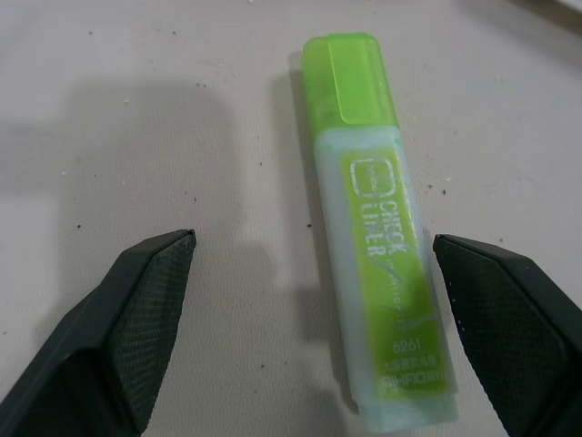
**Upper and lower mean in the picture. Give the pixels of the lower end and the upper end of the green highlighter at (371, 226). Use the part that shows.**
(408, 430) and (334, 33)

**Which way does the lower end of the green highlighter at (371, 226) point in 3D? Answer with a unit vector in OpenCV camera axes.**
[0.12, 0.96, -0.27]

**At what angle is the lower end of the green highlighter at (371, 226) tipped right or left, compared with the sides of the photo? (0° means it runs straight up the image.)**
Right by 10°.

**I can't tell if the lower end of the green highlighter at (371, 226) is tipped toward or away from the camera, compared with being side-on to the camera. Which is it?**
Toward.

